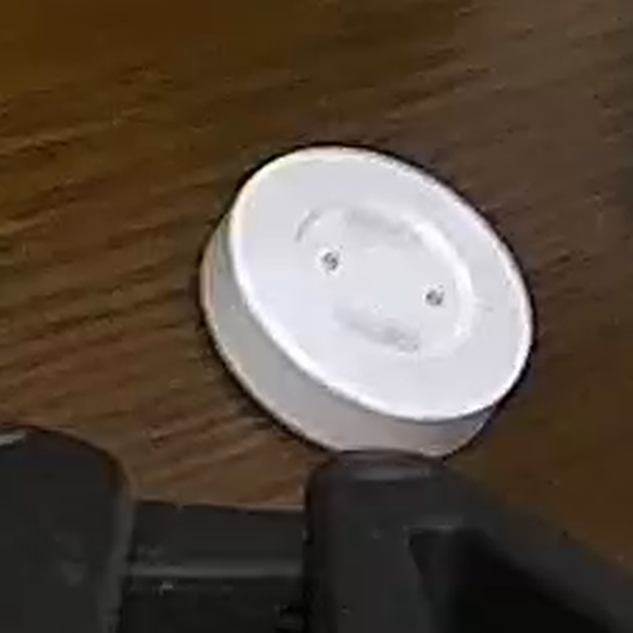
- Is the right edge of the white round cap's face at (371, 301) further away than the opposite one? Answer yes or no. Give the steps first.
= Normal (right, down, forward): (0.42, -0.59, -0.69)
Result: yes
